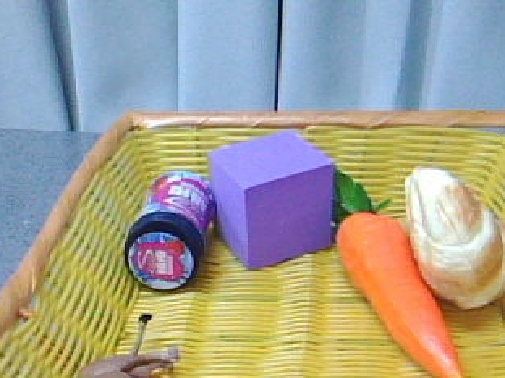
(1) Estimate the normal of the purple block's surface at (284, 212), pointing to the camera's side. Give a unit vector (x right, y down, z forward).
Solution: x=0.42, y=0.41, z=-0.81
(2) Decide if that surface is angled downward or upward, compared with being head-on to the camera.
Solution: Down
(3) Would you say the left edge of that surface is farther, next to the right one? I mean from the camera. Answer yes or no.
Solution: No
